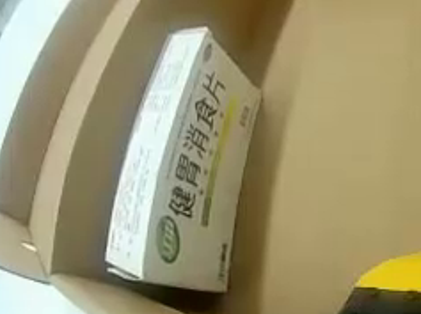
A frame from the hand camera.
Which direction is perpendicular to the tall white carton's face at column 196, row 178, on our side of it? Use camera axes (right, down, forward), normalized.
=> [0.77, 0.06, -0.64]
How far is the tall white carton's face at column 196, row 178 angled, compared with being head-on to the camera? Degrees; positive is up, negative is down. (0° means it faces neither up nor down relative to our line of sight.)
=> -7
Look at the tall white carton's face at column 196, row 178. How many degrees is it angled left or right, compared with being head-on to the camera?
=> 48° right
